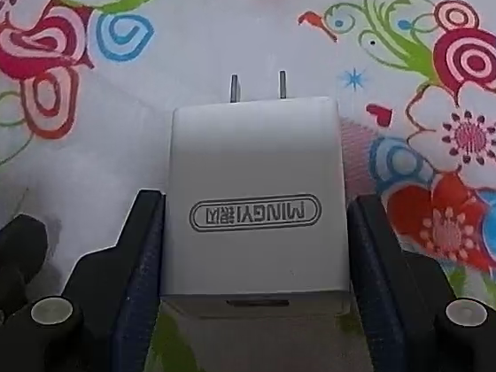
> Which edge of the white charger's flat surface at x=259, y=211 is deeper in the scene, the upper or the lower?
upper
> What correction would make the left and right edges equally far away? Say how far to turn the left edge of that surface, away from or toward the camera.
turn it toward the camera by 6 deg
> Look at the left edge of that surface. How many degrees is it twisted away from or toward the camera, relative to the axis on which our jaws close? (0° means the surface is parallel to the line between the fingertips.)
away by 6 deg
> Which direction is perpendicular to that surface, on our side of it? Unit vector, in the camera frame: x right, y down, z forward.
[-0.12, -0.34, -0.93]
